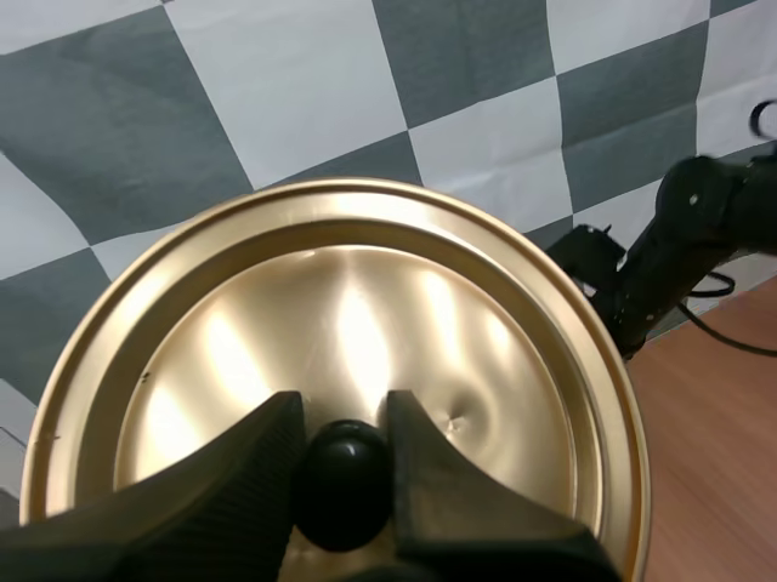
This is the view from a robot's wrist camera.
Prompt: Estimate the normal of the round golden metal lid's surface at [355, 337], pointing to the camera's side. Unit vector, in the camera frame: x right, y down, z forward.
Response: x=0.01, y=-0.13, z=-0.99

